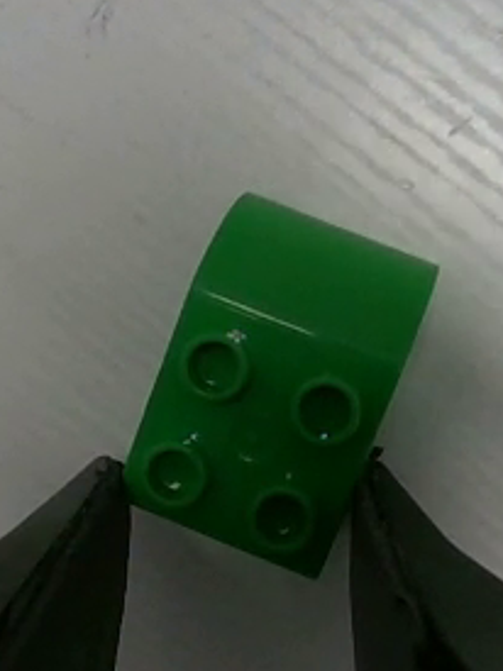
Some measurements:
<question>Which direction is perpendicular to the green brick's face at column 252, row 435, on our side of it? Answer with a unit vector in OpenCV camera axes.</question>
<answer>(-0.15, 0.12, -0.98)</answer>
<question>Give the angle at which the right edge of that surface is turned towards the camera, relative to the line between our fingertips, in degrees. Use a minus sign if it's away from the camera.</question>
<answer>7</answer>
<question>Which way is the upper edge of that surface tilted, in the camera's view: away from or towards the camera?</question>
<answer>Towards the camera.</answer>
